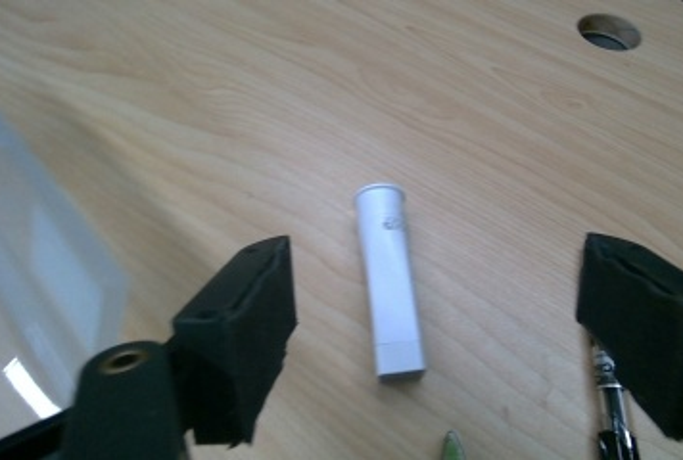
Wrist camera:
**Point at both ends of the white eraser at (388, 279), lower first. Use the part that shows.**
(401, 379) and (375, 184)

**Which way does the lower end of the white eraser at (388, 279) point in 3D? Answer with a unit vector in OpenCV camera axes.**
x=0.07, y=0.87, z=-0.48

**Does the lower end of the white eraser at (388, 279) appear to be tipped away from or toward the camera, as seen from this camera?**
Toward.

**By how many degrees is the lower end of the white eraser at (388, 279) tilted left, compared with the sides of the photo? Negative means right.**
-8

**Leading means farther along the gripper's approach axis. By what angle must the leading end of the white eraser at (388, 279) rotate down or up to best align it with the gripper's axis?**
Turn it down by 44°.

